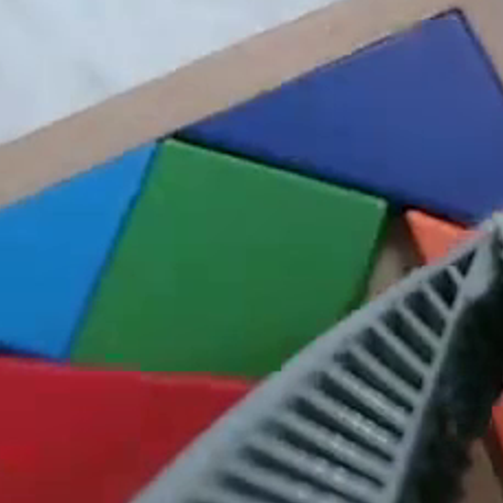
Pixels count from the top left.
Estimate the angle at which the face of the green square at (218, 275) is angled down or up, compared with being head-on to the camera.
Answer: 13 degrees up
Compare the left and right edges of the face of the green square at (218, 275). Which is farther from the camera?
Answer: left
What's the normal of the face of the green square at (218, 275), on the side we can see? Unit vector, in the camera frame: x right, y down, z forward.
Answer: [-0.14, -0.24, -0.96]
